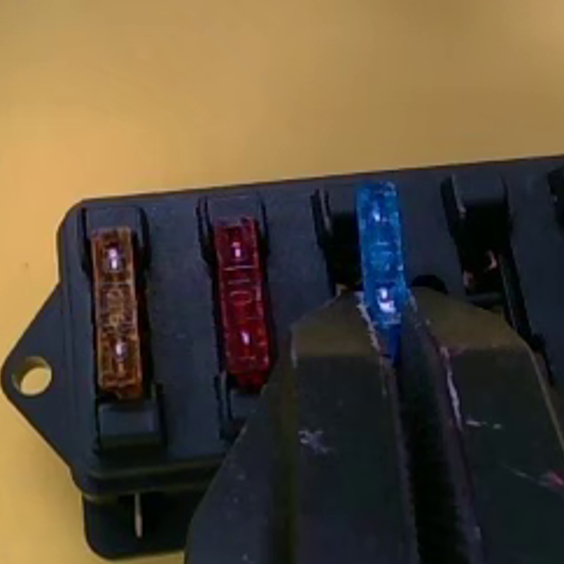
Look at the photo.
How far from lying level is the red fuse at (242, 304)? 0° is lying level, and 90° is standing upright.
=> 1°
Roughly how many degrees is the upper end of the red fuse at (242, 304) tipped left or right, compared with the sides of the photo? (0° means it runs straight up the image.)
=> 6° left
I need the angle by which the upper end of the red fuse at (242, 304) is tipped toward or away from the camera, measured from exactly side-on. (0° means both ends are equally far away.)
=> 20° away from the camera
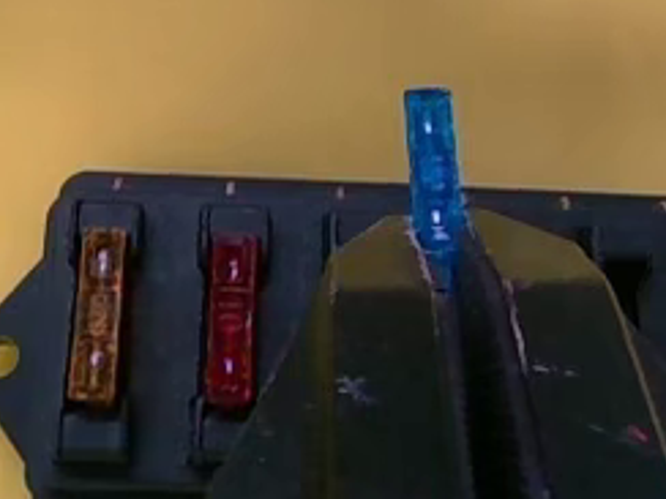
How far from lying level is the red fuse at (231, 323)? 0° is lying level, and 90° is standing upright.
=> 0°
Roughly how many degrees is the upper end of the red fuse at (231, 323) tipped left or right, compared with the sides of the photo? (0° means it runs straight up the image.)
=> 2° right
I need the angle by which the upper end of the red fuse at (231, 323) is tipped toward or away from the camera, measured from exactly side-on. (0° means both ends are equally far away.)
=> 12° away from the camera
